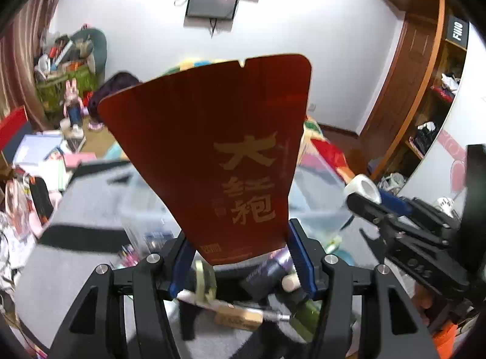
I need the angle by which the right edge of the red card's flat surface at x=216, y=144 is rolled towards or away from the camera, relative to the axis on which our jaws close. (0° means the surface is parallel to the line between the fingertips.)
Away from the camera by 9 degrees

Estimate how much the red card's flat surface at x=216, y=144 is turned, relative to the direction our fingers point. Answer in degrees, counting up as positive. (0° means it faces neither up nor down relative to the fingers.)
-27

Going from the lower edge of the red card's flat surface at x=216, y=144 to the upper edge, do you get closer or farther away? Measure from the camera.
Closer

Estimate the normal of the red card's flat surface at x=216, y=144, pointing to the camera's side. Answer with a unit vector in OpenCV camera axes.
x=0.16, y=0.68, z=-0.72

